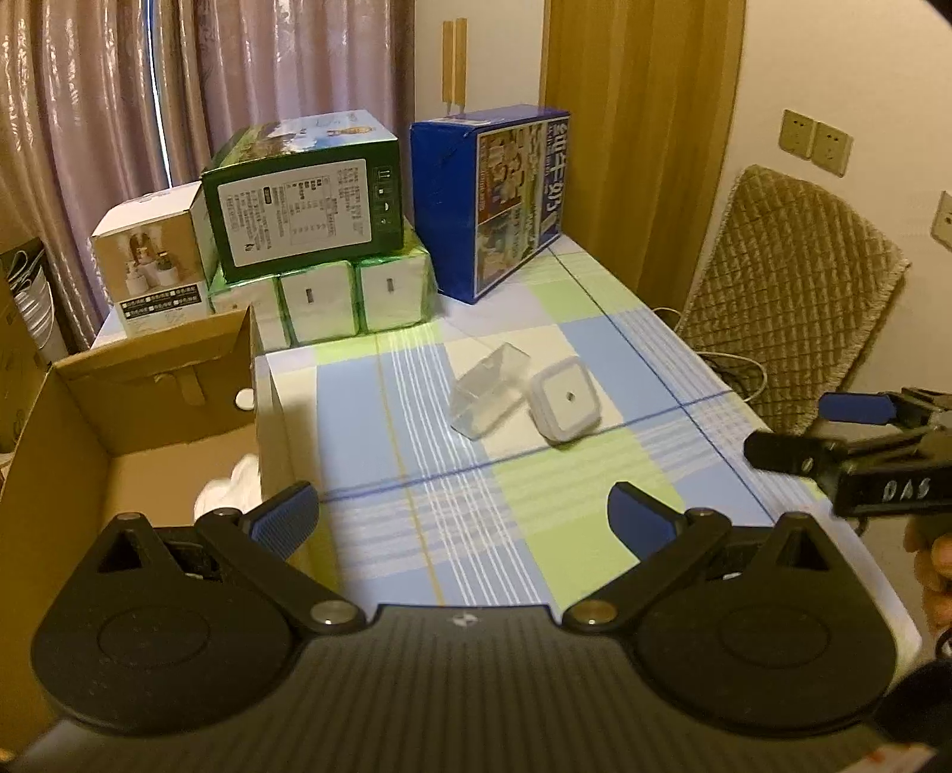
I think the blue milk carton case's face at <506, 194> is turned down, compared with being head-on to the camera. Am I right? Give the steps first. Normal (right, down, forward): (0.84, 0.38, -0.40)
Result: yes
